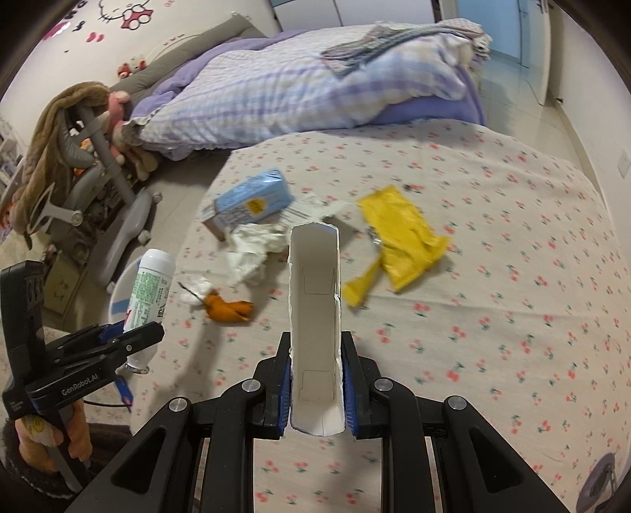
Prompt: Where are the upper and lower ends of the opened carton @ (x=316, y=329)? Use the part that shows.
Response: (x=315, y=221) and (x=317, y=436)

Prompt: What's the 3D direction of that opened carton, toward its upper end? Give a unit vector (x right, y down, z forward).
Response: [-0.01, -0.94, 0.35]

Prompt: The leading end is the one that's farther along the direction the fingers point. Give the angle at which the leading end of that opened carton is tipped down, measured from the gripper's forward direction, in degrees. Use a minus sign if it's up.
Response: -60

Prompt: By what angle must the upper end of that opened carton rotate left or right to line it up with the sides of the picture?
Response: Turn it right by 1 degree.

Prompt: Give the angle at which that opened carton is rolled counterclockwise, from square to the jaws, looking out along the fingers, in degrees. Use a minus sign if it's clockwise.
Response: 1

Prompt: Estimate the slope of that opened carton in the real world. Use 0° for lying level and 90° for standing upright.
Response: 11 degrees.

